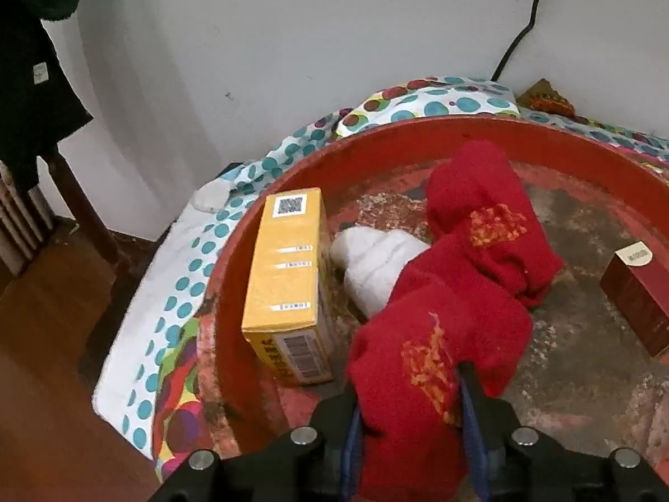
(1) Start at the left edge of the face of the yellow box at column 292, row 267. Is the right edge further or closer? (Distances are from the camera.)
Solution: Closer
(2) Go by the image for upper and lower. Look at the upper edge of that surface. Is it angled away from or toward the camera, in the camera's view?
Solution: Away
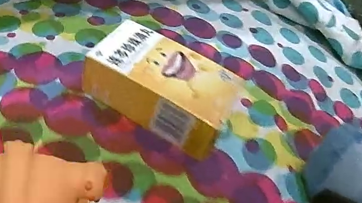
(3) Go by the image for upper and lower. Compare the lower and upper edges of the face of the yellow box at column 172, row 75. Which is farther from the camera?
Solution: Upper
